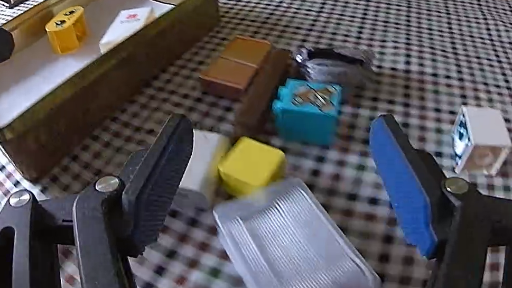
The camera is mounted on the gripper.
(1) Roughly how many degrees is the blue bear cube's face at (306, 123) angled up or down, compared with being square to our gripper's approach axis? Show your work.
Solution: Normal (right, down, forward): x=-0.29, y=0.69, z=-0.66
Fingers: x=0.07, y=-0.56, z=0.83
Result: 12° down.
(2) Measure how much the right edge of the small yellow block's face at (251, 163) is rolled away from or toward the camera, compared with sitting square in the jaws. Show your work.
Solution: Normal (right, down, forward): x=-0.11, y=-0.62, z=-0.77
Line between the fingertips: x=1.00, y=0.01, z=-0.07
Result: 4° toward.
